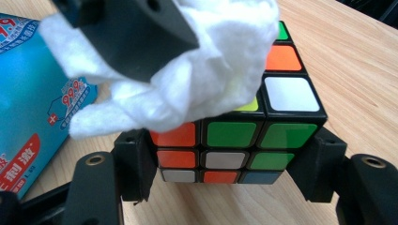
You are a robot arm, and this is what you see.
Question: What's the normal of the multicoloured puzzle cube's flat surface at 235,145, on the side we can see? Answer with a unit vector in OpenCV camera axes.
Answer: [-0.03, 0.75, -0.66]

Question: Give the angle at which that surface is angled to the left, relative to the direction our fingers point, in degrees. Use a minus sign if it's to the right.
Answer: 2

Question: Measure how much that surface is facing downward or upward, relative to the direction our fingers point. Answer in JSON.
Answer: {"direction": "down", "degrees": 31}

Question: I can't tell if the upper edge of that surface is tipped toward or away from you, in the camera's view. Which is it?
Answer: toward

